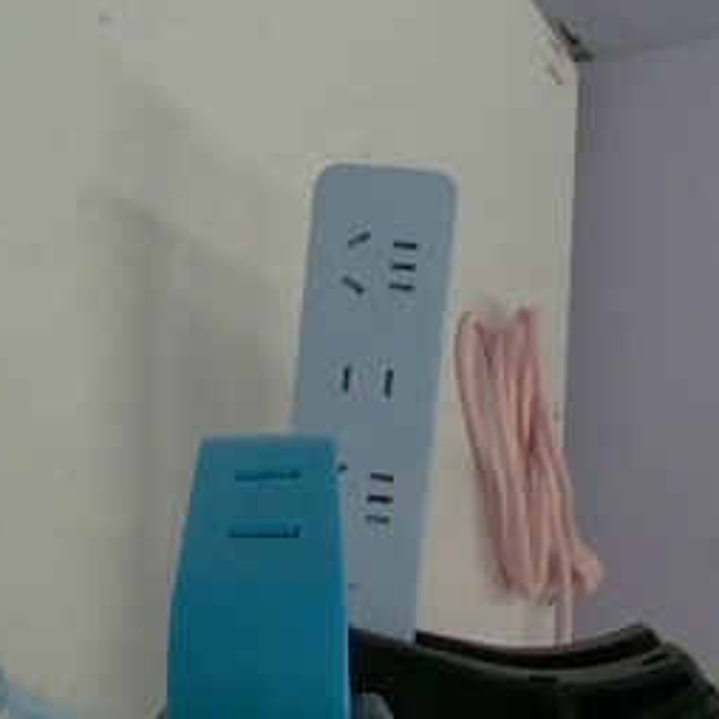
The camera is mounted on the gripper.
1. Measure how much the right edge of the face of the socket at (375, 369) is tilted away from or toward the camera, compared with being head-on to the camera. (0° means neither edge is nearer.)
1° away.
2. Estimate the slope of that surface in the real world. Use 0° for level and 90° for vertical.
61°.
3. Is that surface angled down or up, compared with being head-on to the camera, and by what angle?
7° up.
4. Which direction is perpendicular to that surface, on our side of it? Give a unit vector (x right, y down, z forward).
x=0.00, y=-0.14, z=-0.99
